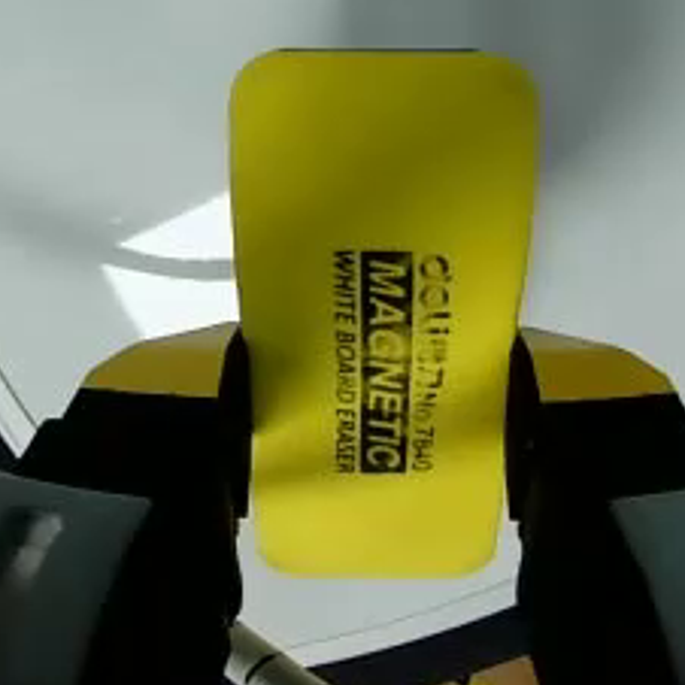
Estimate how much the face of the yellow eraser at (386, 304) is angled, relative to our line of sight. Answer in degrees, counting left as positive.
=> 1
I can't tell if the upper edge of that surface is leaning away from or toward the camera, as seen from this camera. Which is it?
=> toward
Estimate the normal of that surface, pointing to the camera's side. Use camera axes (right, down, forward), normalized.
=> x=-0.08, y=0.44, z=-0.89
